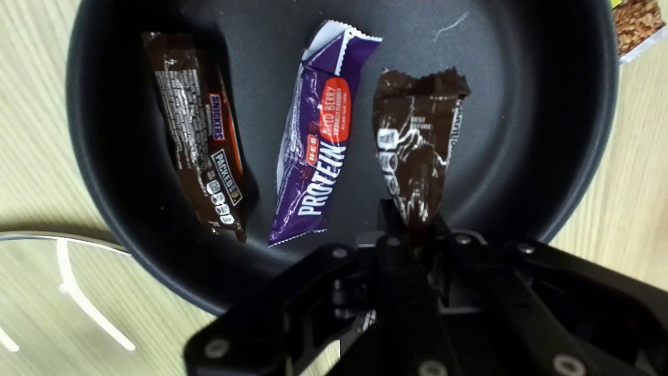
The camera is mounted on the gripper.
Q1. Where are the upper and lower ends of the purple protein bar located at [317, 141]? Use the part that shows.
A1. [343, 22] and [293, 251]

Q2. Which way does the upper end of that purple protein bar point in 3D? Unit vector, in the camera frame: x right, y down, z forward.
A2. (0.22, -0.83, -0.51)

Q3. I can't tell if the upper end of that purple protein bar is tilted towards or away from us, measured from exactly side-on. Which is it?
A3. towards

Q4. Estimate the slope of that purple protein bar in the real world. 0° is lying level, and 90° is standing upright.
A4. 0 degrees

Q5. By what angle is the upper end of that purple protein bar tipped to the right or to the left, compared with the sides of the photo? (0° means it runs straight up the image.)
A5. right by 12 degrees

